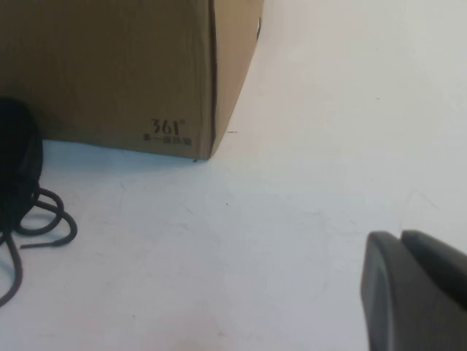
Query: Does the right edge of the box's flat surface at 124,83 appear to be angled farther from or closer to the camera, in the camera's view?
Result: Closer
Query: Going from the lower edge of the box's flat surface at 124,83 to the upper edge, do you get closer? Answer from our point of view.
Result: Yes
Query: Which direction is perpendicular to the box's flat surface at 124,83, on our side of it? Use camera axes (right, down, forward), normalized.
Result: [-0.20, 0.76, -0.62]
